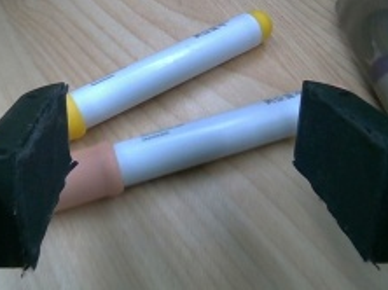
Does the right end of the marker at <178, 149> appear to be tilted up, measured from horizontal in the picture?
yes
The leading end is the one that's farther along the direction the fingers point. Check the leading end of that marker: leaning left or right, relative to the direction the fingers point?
right
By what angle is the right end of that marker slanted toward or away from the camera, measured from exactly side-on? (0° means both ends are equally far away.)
away by 17°
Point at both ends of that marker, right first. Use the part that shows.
<306, 110> and <50, 187>
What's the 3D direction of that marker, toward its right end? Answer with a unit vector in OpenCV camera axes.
(0.91, -0.28, 0.30)
